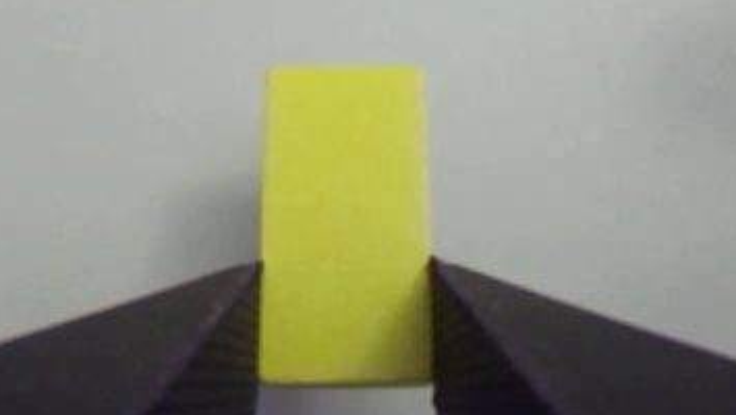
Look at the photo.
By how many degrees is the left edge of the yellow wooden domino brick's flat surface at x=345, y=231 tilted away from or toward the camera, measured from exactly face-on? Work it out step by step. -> Normal (right, down, forward): [0.02, -0.27, -0.96]
Result: 0 degrees
